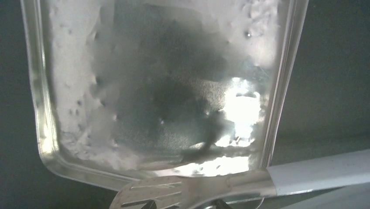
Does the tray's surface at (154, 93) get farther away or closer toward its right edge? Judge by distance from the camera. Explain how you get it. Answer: Normal (right, down, forward): x=-0.18, y=0.18, z=-0.97
Result: closer
